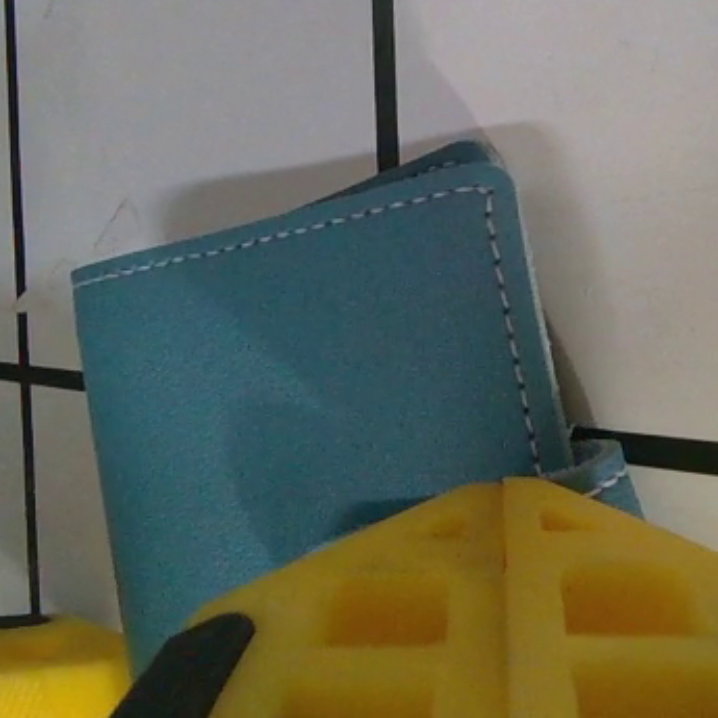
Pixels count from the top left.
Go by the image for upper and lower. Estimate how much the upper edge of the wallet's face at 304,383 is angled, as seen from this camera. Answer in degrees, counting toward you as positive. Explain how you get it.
Normal (right, down, forward): [-0.54, 0.13, -0.83]
Result: 11

